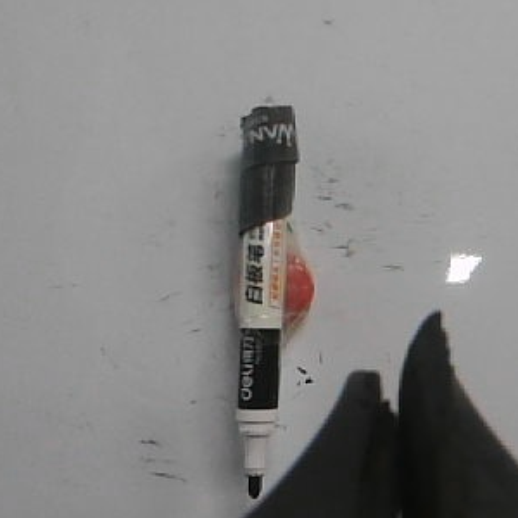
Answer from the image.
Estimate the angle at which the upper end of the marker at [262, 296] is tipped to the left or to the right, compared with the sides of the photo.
to the right by 3 deg
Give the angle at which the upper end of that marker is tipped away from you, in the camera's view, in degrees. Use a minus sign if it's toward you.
1
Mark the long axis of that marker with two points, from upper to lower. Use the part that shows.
[271, 105] and [252, 496]
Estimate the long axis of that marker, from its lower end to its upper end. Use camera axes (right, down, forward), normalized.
(0.04, -1.00, 0.06)
